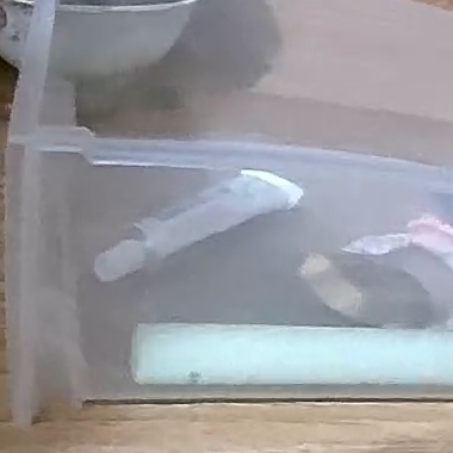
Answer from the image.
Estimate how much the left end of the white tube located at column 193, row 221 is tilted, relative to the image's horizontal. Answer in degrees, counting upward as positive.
-26
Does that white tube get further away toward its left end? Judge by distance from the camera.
Yes
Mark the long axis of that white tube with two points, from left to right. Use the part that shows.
column 93, row 271 and column 296, row 174
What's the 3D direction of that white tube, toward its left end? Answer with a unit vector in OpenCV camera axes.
[-0.90, 0.42, 0.13]
